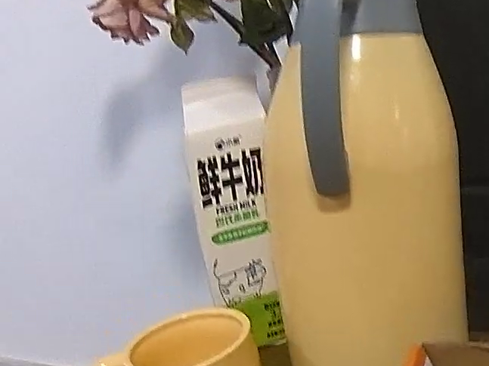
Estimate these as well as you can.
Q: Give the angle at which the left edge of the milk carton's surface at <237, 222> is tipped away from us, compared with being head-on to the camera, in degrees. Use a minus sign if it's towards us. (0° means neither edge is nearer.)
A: -5
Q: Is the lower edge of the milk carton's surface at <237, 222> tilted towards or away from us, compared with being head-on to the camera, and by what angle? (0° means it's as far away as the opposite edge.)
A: away by 11°
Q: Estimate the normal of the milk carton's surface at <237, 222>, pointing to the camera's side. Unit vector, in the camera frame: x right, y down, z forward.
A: (0.09, 0.13, -0.99)
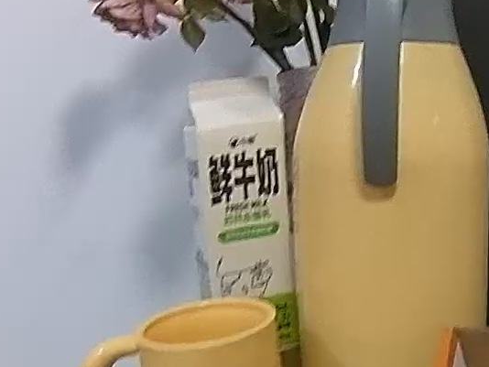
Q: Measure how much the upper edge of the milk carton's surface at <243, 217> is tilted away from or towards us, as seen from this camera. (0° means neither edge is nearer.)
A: towards by 8°
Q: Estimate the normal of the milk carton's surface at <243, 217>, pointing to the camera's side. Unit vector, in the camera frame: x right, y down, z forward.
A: (0.17, 0.08, -0.98)
